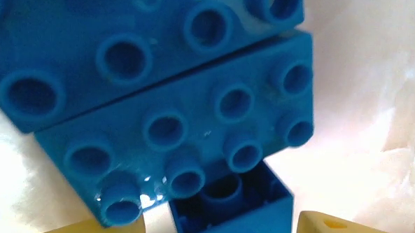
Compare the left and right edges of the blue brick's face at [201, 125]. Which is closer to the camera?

left

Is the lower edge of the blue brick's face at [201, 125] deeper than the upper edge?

yes

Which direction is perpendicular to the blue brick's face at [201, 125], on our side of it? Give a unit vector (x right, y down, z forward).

[0.32, 0.45, -0.83]

